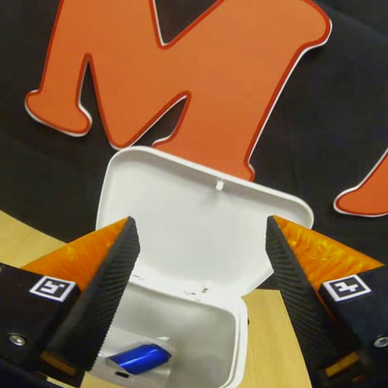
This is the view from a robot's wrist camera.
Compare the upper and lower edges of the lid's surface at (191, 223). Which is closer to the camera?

Upper

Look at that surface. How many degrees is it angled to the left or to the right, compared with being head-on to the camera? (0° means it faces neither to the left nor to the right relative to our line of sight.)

14 deg left

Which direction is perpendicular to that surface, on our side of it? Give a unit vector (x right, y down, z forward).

(-0.18, 0.54, -0.82)

